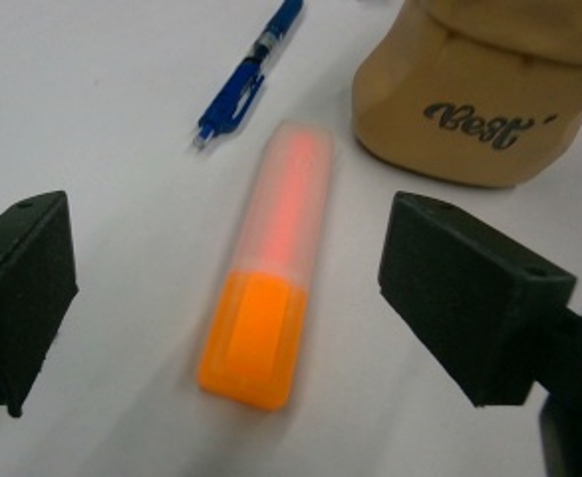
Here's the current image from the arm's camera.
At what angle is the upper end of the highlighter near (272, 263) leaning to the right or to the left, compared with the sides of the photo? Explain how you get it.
Ends: upper (305, 126); lower (239, 401)
Result: 14° to the right
